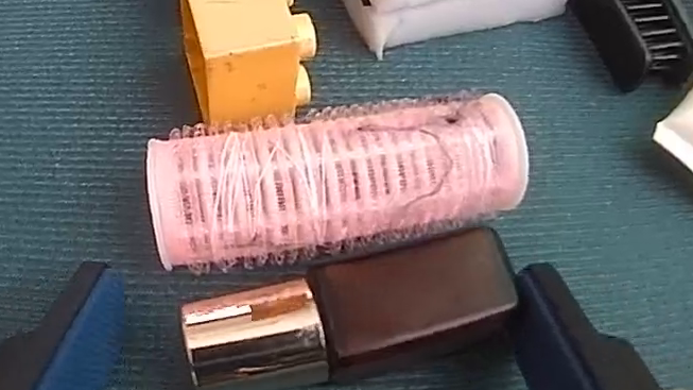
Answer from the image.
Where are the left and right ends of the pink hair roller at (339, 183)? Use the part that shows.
(151, 218) and (526, 144)
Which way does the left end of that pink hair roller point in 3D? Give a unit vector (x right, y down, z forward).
x=-0.97, y=0.19, z=-0.16
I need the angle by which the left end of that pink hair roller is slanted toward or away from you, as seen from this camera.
toward me by 10 degrees
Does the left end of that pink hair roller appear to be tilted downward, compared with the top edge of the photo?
yep
